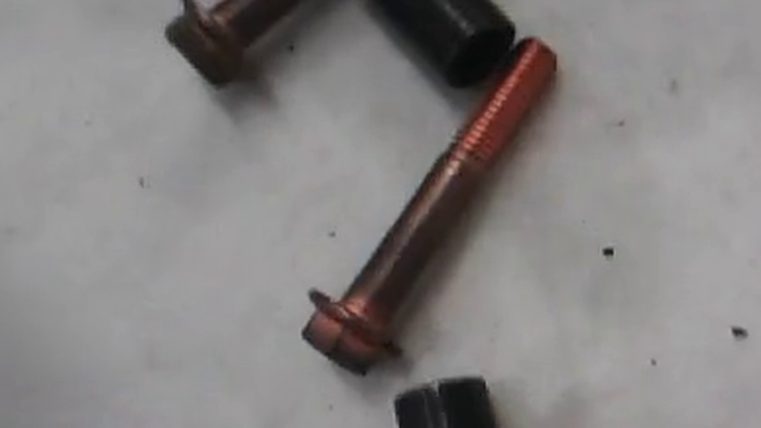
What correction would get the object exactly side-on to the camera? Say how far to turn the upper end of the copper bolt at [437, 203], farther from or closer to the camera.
turn it closer to the camera by 5 degrees
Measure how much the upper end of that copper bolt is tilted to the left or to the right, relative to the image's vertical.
right by 35 degrees
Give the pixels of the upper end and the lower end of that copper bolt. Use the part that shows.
[547, 46] and [329, 358]
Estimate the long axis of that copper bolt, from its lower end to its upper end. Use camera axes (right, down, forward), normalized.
[0.57, -0.82, 0.05]
